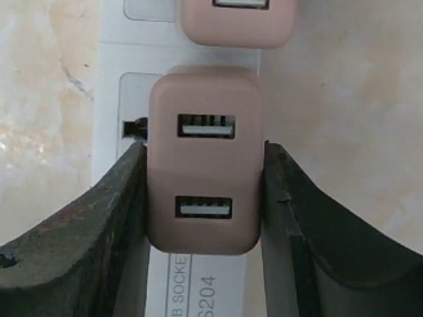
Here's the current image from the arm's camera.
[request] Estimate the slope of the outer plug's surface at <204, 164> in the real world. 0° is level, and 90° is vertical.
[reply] 5°
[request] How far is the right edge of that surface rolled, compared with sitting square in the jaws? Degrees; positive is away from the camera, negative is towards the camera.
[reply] 1
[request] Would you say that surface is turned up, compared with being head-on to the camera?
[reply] no
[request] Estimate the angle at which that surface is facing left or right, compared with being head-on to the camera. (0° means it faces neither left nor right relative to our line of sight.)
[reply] left by 1°
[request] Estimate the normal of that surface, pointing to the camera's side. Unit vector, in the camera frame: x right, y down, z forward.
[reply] (0.00, 0.20, -0.98)
